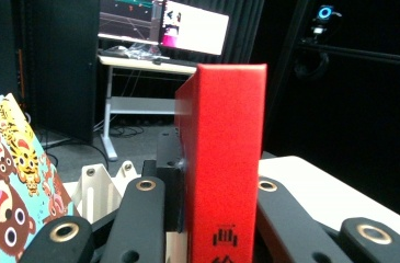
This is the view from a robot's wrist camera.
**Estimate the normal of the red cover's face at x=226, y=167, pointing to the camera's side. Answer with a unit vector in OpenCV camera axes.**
[0.11, 0.14, -0.98]

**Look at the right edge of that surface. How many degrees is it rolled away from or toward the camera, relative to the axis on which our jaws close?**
1° toward

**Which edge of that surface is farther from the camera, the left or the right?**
Right

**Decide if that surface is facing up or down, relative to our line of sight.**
Down

